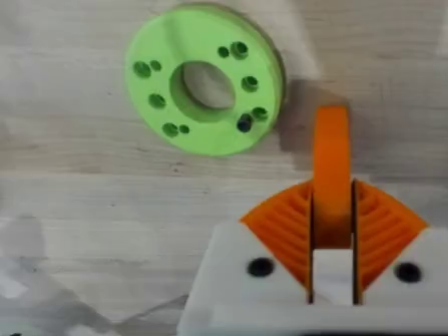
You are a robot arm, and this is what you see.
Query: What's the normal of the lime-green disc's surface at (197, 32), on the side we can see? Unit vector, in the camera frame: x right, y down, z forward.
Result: x=-0.24, y=0.54, z=-0.81
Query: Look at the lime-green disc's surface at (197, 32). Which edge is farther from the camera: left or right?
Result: Left.
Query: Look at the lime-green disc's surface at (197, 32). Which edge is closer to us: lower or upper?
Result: Upper.
